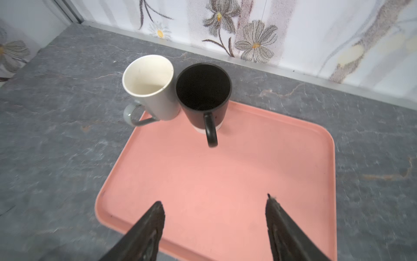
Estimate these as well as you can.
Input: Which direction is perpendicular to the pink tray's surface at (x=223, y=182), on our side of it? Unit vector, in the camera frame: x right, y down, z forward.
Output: (-0.05, -0.39, -0.92)
